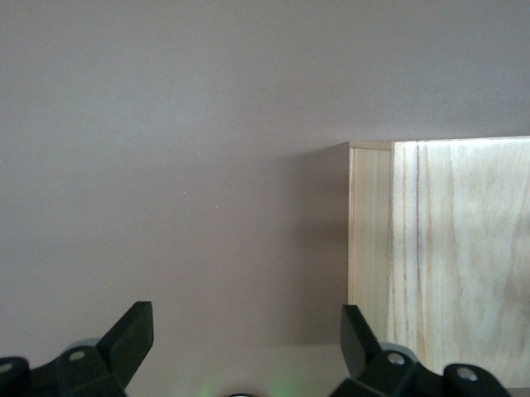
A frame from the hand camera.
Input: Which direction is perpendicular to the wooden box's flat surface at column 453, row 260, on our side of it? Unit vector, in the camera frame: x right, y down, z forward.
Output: (0.01, 0.17, -0.99)
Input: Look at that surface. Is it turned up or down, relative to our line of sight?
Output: down
